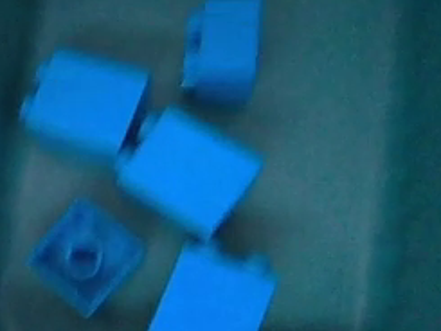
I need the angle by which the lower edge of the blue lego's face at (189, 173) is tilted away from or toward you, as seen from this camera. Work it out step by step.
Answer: Normal (right, down, forward): x=0.05, y=-0.24, z=-0.97
Result: Toward by 13 degrees
